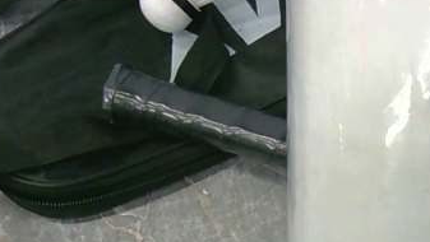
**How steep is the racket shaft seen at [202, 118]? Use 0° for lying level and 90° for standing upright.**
0 degrees

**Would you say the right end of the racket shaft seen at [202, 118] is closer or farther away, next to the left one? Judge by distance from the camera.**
closer

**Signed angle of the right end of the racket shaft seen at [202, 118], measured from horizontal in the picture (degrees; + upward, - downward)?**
-17

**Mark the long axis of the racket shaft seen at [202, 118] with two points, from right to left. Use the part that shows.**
[288, 145] and [103, 88]

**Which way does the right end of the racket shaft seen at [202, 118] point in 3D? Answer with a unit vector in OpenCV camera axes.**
[0.92, 0.25, -0.30]

